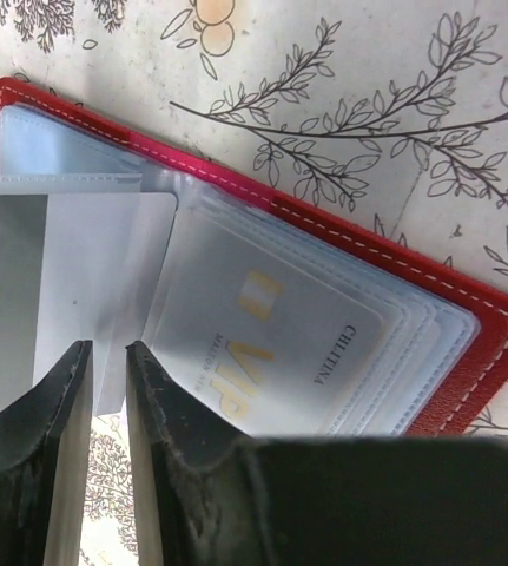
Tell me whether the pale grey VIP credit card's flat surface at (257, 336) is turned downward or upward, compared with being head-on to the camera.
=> Downward.
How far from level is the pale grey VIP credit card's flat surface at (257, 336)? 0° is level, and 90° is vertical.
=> 2 degrees.
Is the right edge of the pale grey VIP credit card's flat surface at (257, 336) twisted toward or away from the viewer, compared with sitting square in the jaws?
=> Toward the viewer.
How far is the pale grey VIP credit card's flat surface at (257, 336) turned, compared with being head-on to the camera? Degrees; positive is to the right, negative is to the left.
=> -31
